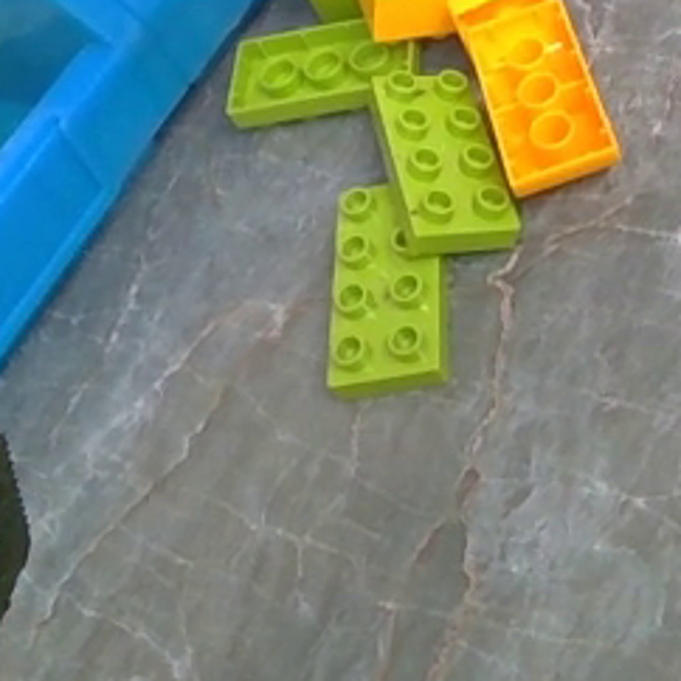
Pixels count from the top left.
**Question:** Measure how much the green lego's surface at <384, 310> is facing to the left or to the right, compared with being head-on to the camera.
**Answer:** 22° left

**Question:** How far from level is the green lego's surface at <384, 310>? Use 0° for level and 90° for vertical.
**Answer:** 1°

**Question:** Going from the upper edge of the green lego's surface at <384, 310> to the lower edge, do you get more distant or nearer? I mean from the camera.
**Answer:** Nearer

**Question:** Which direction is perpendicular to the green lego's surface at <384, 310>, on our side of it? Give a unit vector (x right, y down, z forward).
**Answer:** [-0.36, -0.43, -0.82]

